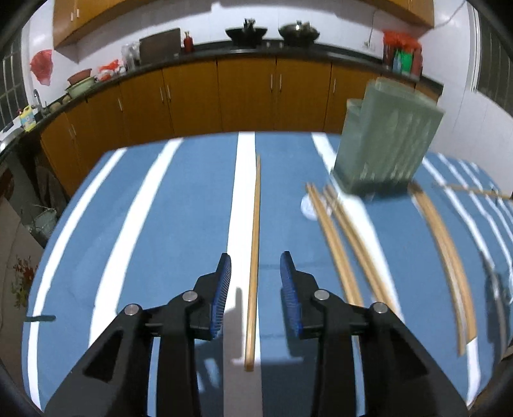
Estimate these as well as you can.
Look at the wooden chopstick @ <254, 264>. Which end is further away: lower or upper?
upper

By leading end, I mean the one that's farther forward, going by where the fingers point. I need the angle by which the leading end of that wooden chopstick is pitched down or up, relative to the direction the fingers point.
32 degrees up

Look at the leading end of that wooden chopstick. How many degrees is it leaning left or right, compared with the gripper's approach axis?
3 degrees right

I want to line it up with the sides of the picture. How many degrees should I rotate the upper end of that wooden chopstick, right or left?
turn it 3 degrees left

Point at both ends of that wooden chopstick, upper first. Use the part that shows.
<259, 155> and <249, 371>

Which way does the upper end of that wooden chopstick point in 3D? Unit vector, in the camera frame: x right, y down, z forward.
[0.03, -0.74, 0.68]

